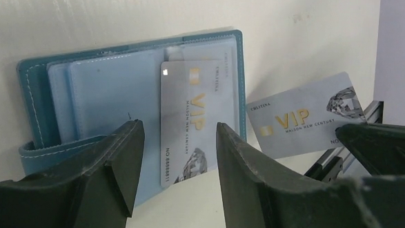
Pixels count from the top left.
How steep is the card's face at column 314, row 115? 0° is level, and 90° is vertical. 72 deg
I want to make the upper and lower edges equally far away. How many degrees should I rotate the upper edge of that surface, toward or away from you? turn it 18 deg away from me
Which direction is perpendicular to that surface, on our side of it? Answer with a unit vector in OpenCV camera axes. x=-0.47, y=0.30, z=-0.83
